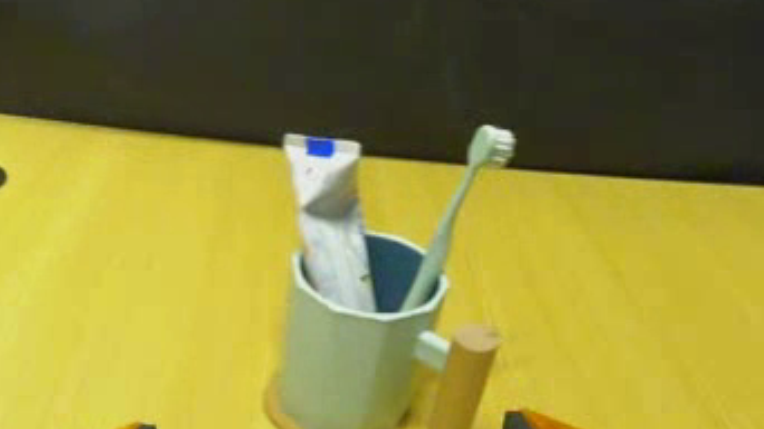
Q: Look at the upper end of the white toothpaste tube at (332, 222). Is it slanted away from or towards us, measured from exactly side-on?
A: towards
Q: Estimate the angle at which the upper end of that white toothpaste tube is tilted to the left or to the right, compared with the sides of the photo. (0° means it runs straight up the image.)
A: left by 6 deg
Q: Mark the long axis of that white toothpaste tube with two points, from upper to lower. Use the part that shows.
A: (322, 131) and (343, 312)
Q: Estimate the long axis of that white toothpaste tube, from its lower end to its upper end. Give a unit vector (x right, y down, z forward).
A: (-0.07, -0.94, -0.32)
